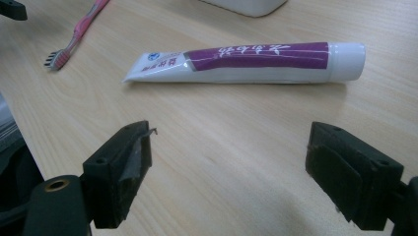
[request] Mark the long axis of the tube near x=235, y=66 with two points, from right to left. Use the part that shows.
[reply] x=364, y=62 and x=122, y=70
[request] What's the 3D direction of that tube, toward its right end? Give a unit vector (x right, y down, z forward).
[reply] (0.95, 0.04, -0.31)
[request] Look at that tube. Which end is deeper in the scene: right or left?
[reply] The left end
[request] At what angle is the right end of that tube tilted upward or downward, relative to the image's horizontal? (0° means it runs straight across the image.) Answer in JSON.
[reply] {"direction": "up", "degrees": 2}
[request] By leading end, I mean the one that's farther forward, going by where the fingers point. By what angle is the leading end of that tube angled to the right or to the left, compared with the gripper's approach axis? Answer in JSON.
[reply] {"direction": "left", "degrees": 72}
